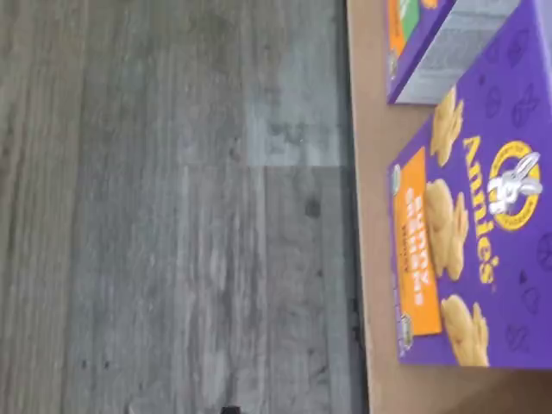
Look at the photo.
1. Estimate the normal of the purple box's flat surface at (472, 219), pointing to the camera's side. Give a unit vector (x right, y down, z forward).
[-1.00, 0.00, -0.09]
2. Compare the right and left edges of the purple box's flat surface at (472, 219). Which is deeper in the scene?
The left edge
